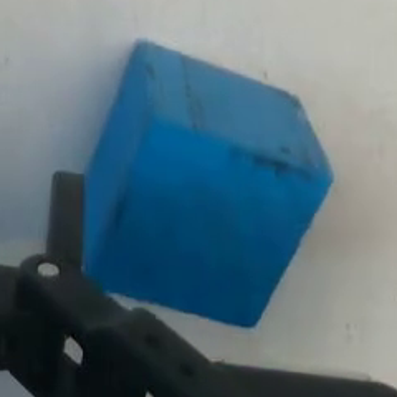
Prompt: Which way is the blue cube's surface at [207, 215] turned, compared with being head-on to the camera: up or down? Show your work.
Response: Normal (right, down, forward): (0.11, 0.47, -0.88)
Result: Down

